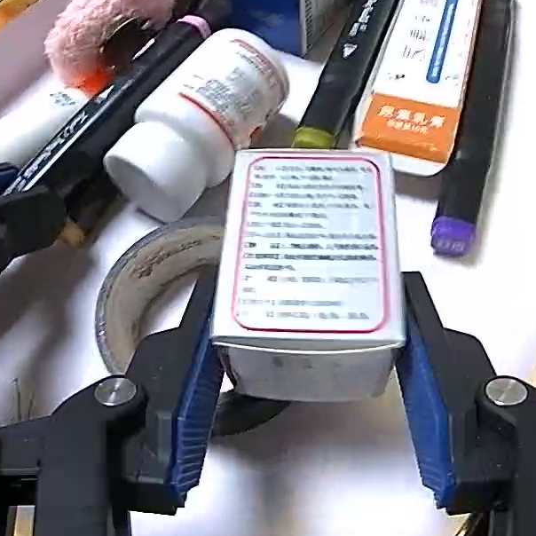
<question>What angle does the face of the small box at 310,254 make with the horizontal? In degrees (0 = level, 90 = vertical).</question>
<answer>2°</answer>
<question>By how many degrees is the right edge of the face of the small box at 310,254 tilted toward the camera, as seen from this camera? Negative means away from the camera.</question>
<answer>2</answer>
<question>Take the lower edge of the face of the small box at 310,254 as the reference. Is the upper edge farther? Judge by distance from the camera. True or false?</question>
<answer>True</answer>
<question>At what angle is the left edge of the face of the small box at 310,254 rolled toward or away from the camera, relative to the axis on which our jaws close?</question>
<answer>Away by 2°</answer>
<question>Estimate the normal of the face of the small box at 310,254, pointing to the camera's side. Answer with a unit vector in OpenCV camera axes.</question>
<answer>[-0.09, -0.46, -0.88]</answer>
